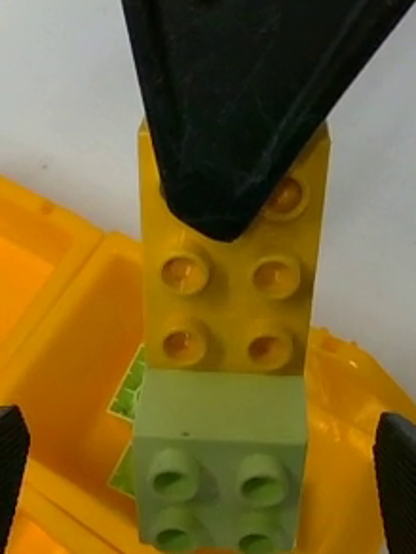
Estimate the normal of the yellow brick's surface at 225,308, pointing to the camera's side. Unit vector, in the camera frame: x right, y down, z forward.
(0.00, 0.46, -0.89)
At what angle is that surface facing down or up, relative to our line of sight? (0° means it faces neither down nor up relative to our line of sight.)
30 degrees down
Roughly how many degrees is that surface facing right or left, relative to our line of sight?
1 degree right
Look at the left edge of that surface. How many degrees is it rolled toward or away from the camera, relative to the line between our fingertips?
2 degrees toward the camera
